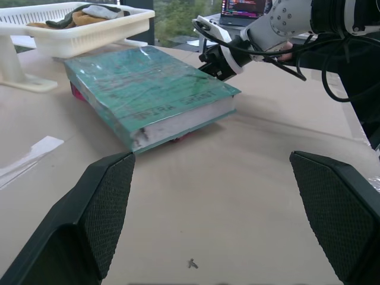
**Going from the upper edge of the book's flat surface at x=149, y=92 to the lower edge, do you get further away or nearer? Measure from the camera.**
nearer

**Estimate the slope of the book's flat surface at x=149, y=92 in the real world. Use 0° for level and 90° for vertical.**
3 degrees

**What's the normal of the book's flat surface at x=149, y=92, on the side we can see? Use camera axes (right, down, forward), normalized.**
(0.06, -0.78, -0.62)

